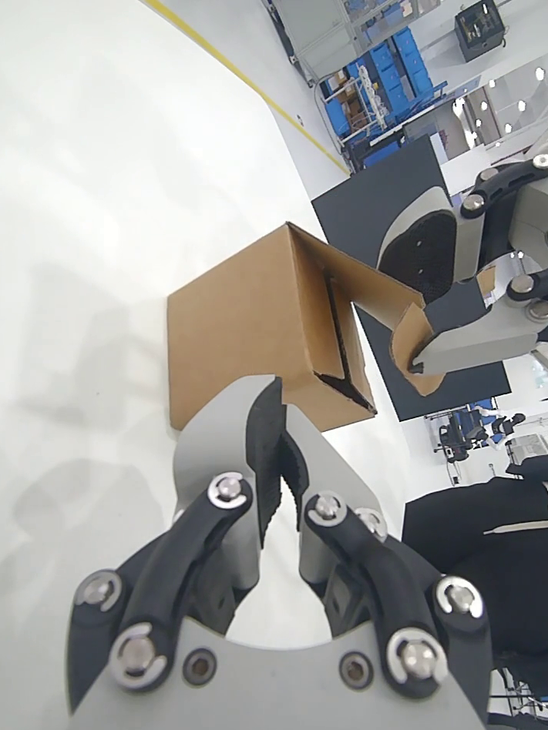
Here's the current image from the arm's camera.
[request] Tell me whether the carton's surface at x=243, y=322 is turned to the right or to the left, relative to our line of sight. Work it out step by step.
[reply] Normal (right, down, forward): x=-0.52, y=-0.32, z=-0.79
Result: left
